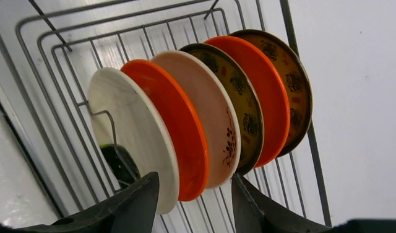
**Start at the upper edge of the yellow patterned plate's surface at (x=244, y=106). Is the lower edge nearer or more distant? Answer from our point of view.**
More distant.

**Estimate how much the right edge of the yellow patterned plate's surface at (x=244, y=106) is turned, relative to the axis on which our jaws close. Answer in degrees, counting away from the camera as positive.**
-40

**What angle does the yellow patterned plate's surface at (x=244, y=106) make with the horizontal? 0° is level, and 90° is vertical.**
65°.

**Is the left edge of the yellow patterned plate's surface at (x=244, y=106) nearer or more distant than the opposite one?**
More distant.

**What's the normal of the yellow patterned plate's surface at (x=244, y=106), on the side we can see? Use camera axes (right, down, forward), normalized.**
x=-0.67, y=0.23, z=-0.71

